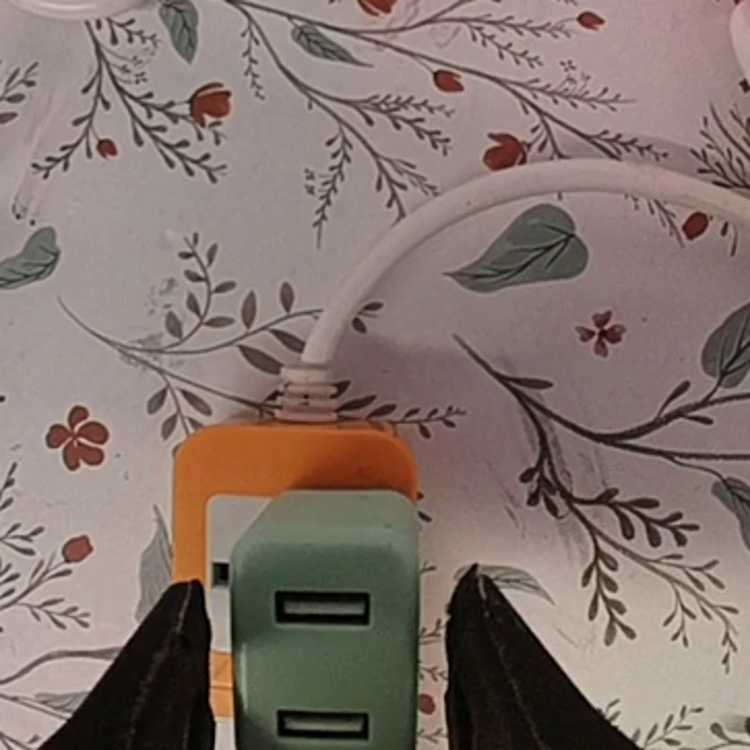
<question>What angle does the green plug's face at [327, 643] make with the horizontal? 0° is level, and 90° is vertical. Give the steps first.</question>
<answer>Normal (right, down, forward): x=-0.03, y=-0.02, z=-1.00
Up: x=-0.04, y=-0.01, z=-1.00
Result: 1°</answer>
